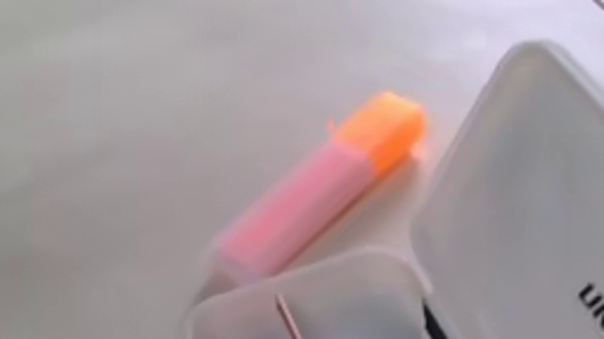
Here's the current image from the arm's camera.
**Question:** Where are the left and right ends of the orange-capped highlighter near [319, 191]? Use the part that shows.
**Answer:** [224, 277] and [417, 103]

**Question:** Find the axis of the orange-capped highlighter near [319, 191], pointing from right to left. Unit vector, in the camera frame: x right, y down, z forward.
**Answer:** x=-0.67, y=0.58, z=-0.46

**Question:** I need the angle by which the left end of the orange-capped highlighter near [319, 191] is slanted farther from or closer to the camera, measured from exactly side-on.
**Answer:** 28 degrees closer

